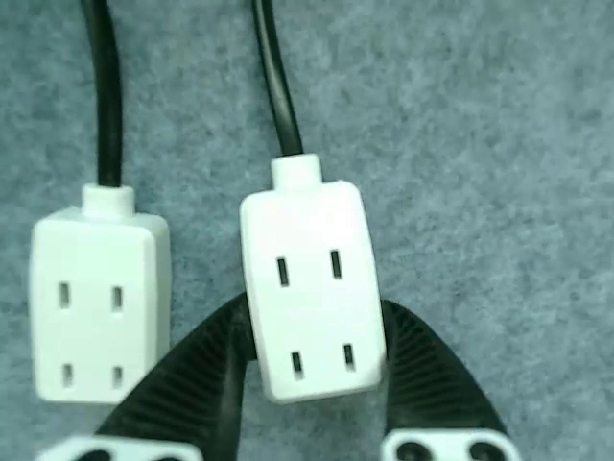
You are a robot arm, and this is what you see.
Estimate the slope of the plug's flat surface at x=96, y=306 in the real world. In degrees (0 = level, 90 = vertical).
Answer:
7 deg.
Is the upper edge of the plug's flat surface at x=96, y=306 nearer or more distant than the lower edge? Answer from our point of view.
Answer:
Nearer.
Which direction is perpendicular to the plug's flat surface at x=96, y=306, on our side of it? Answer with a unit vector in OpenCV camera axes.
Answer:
x=0.04, y=0.12, z=-0.99
